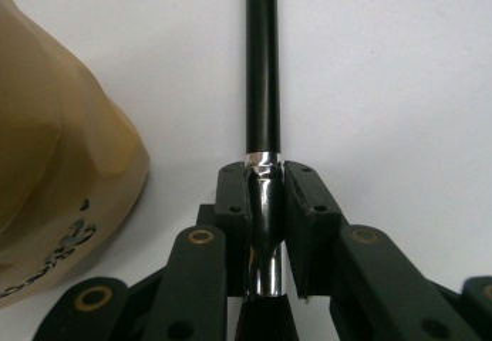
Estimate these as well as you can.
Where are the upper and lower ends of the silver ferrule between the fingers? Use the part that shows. (266, 152) and (267, 298)
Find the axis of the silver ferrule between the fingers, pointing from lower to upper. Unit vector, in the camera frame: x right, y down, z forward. x=0.00, y=-1.00, z=0.10
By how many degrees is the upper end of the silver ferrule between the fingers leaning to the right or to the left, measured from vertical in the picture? 1 degree left.
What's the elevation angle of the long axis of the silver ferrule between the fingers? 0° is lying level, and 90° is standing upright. 2 degrees.
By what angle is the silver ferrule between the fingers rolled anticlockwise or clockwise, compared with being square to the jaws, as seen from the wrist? 0 degrees.
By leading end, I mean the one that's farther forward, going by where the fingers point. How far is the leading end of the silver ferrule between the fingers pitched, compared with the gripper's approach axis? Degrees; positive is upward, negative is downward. 67
